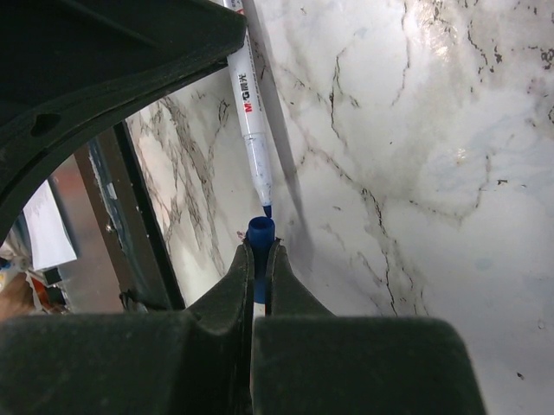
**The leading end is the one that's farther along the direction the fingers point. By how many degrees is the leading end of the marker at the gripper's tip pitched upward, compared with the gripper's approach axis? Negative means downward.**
45

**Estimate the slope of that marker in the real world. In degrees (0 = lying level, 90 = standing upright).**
6°

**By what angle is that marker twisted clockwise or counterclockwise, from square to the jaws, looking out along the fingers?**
13° counterclockwise

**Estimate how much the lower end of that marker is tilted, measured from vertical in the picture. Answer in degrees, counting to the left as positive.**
-10

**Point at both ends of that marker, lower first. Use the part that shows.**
column 269, row 217 and column 235, row 30

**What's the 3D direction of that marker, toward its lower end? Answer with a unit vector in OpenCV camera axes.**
[0.17, 0.98, 0.08]

